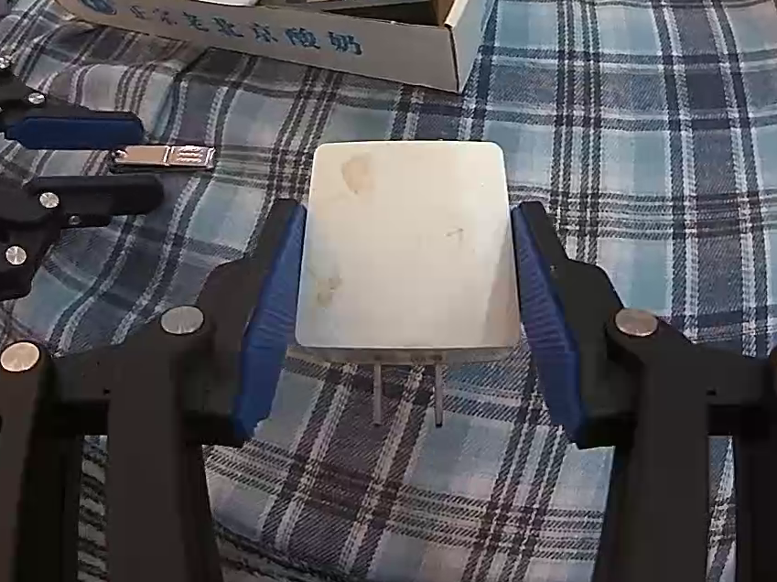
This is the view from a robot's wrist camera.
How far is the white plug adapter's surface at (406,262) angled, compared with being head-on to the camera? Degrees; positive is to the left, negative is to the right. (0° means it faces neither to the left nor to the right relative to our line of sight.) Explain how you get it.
Normal (right, down, forward): x=-0.06, y=-0.23, z=-0.97
Result: 2
